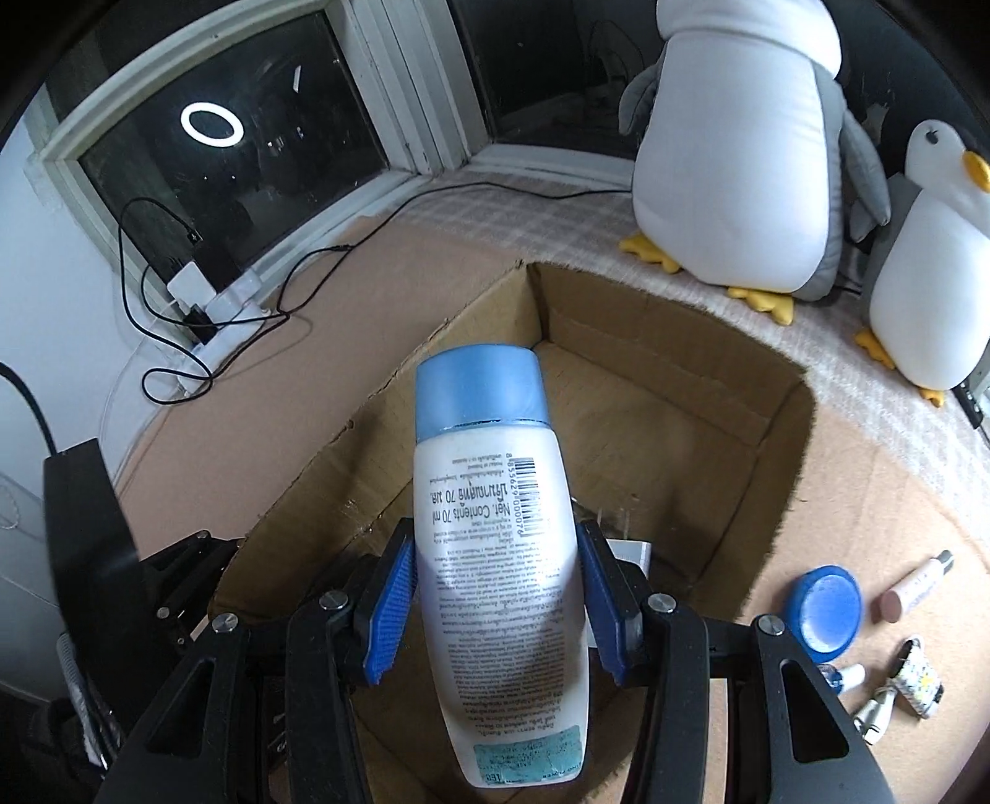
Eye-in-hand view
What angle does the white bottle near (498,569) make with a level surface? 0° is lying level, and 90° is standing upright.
15°
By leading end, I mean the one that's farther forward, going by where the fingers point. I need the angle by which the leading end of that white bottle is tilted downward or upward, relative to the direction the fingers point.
up by 58°
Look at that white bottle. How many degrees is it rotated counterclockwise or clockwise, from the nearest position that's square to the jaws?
CCW by 8°
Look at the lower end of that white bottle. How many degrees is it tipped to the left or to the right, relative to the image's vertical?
right by 7°
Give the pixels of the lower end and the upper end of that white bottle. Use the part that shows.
(527,788) and (472,345)
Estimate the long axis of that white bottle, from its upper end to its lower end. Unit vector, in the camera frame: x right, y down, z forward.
x=0.12, y=0.93, z=-0.36
